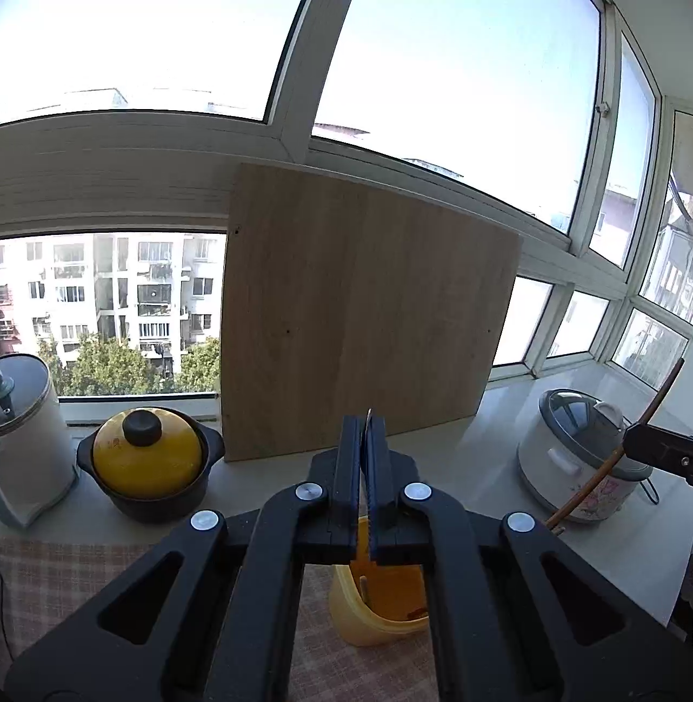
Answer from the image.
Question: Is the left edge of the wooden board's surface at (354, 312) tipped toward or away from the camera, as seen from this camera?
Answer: toward the camera

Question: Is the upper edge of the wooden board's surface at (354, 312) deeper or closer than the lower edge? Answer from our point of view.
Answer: closer

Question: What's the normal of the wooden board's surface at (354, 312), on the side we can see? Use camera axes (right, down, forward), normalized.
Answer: x=0.46, y=0.37, z=-0.81

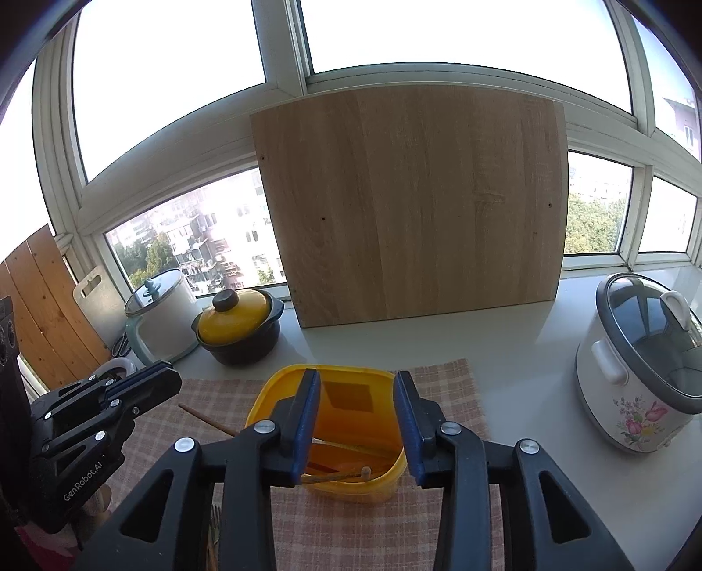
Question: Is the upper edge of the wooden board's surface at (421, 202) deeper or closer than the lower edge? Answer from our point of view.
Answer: closer

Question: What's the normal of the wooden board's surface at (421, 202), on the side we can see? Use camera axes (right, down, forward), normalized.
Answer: x=-0.05, y=0.44, z=-0.90

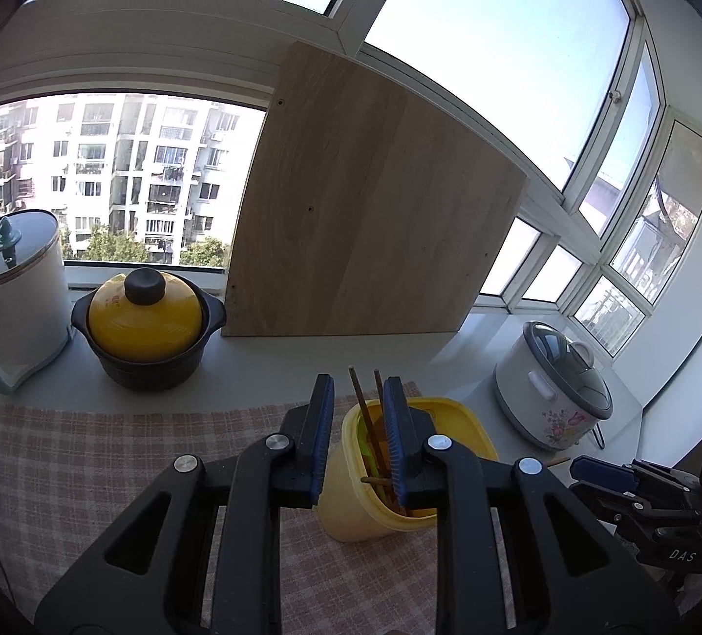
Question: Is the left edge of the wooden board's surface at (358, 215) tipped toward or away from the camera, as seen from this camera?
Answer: toward the camera

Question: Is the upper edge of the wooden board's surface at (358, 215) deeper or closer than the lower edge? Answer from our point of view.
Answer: closer

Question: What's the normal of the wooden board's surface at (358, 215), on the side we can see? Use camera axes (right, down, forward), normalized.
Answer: x=0.45, y=0.56, z=-0.69

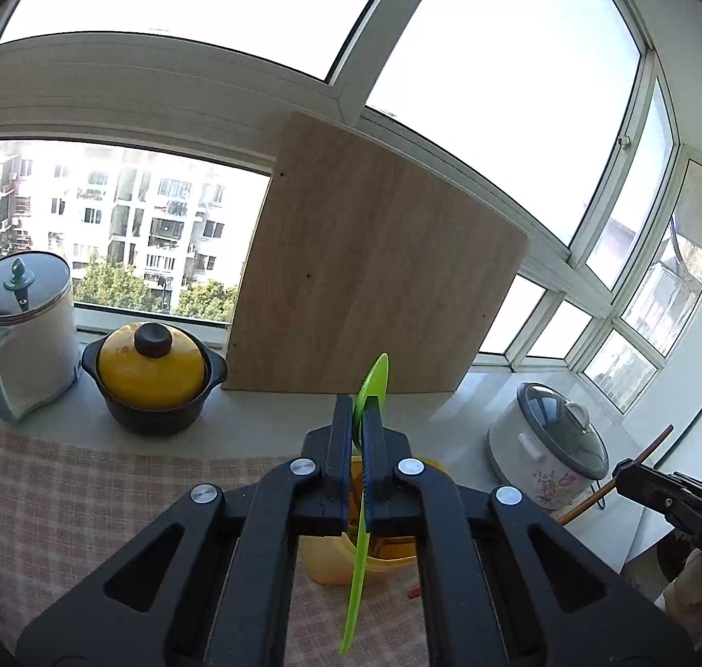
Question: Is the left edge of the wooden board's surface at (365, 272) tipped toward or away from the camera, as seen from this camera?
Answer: toward the camera

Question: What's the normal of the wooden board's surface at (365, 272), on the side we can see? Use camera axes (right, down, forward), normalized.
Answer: x=0.42, y=0.50, z=-0.76

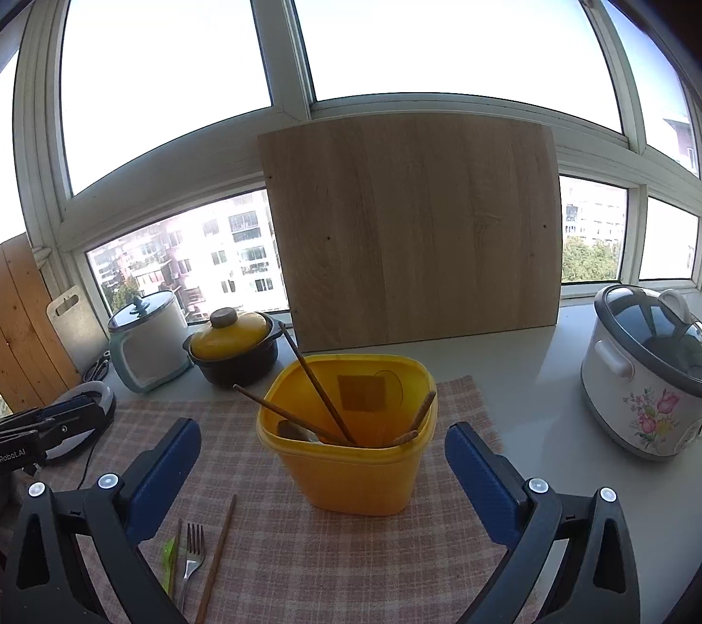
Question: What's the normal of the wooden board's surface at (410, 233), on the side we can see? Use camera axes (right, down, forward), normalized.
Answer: x=-0.01, y=0.34, z=-0.94

